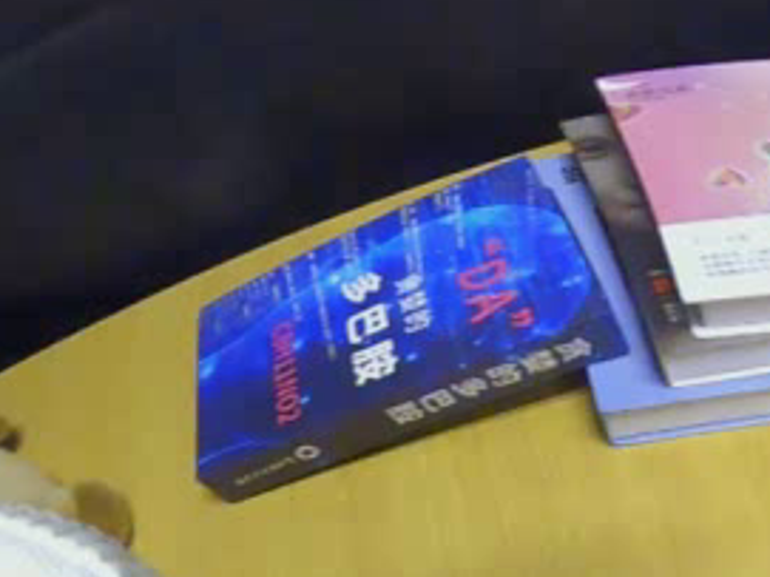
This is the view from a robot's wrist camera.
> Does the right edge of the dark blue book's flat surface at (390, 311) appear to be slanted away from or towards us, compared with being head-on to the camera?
Towards us.
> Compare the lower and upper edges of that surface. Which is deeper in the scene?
The upper edge.
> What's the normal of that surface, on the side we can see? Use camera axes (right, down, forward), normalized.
x=-0.52, y=-0.62, z=-0.59
